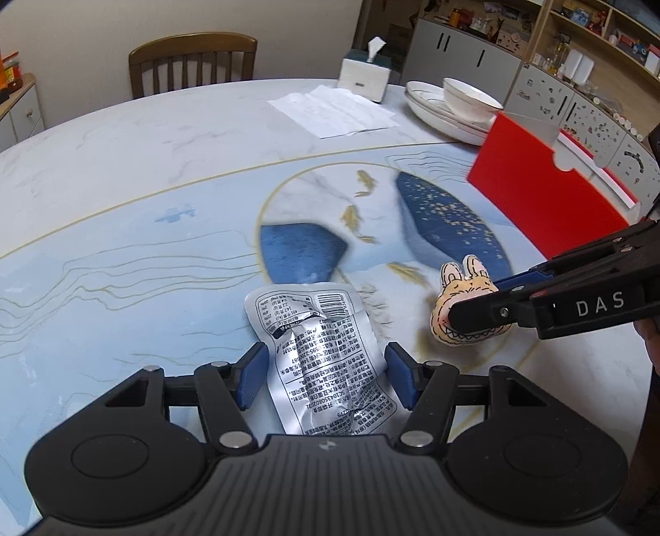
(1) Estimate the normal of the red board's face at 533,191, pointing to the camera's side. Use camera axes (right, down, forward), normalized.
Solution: [-0.84, 0.30, -0.45]
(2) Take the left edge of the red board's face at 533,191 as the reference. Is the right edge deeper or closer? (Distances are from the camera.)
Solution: Closer
